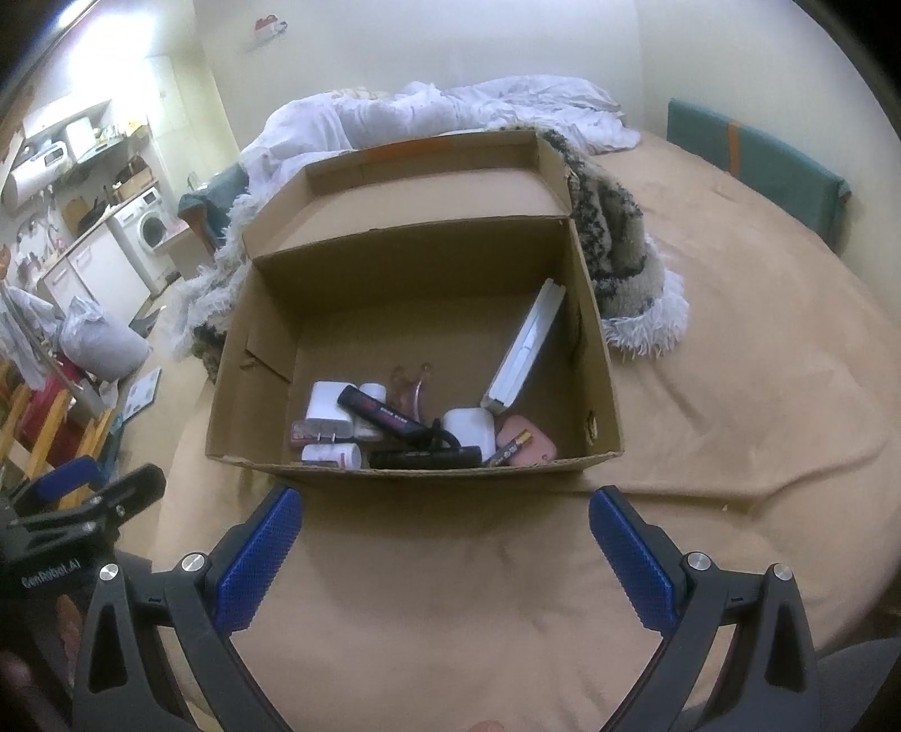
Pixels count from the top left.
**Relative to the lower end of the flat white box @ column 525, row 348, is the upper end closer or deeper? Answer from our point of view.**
deeper

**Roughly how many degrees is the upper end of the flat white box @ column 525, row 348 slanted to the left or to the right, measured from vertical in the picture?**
to the right by 26 deg

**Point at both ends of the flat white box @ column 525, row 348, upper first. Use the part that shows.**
column 557, row 282 and column 492, row 413

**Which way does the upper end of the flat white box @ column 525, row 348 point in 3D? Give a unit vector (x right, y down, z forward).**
[0.48, -0.83, 0.28]

